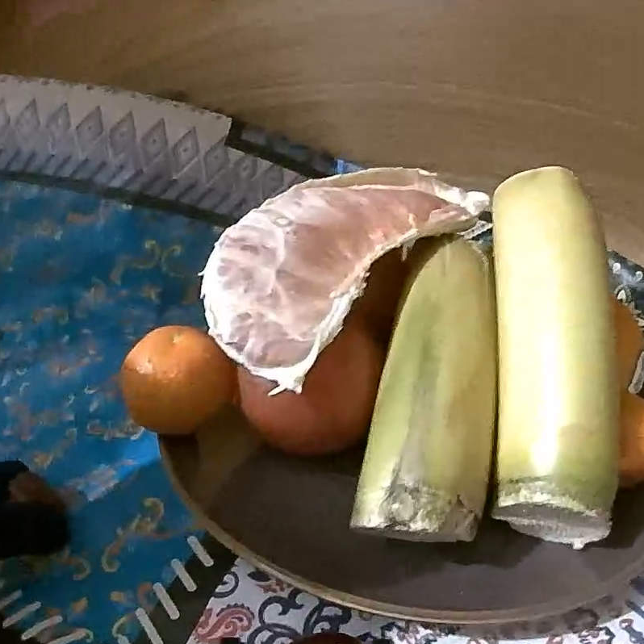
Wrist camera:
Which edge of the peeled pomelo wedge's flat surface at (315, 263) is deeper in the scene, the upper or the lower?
The upper edge
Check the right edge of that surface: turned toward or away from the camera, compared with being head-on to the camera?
Away from the camera
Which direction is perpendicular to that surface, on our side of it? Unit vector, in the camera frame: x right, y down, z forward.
x=0.16, y=-0.50, z=-0.85
